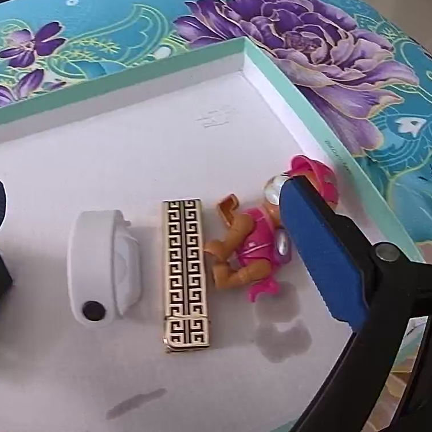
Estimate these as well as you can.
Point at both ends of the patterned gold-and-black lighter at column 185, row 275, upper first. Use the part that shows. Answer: column 181, row 199 and column 188, row 351
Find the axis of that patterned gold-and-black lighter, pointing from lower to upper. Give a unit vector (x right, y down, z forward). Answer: x=-0.11, y=-0.90, z=0.42
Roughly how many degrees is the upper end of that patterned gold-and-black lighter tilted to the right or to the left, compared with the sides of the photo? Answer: Left by 2°.
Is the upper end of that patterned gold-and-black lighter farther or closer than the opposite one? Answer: Farther.
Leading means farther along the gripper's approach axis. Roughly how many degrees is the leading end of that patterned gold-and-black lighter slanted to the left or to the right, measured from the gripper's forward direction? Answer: Right by 1°.
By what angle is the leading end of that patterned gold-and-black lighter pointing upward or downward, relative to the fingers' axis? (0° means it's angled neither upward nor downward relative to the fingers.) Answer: Up by 28°.
